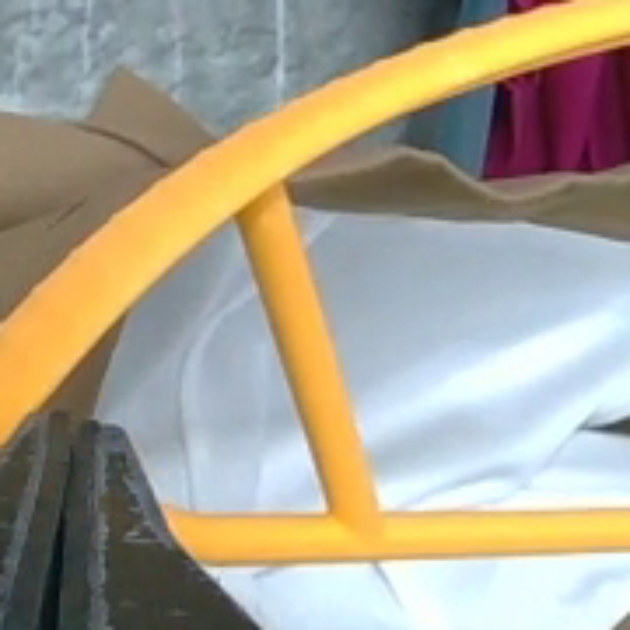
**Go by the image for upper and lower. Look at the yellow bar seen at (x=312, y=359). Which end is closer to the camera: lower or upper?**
upper

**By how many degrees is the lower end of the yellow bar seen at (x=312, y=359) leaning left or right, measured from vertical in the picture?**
right by 18 deg

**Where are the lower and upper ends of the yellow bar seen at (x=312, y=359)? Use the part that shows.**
(x=369, y=529) and (x=257, y=192)

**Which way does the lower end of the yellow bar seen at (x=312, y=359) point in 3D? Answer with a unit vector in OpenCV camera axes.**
[0.26, 0.82, 0.51]

